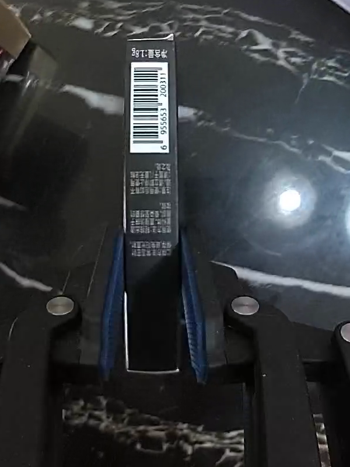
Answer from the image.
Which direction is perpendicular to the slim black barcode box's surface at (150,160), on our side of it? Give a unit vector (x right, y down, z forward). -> (0.02, 0.03, -1.00)
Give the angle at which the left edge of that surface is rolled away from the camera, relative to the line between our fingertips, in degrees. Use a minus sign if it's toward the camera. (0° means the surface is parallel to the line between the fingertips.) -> 3
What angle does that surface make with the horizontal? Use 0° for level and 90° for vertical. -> 6 degrees
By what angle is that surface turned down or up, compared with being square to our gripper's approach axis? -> 28 degrees up
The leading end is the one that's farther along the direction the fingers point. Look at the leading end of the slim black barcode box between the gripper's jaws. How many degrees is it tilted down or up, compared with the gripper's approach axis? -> 63 degrees up
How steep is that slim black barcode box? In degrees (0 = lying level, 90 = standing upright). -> 2 degrees
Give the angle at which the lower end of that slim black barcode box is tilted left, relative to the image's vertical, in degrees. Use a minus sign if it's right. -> -1
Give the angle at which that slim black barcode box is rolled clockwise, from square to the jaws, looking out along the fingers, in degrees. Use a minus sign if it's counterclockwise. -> -1
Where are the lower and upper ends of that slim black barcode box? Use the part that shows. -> (153,372) and (149,35)
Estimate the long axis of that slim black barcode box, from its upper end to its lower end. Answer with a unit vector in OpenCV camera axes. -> (0.02, 1.00, 0.05)
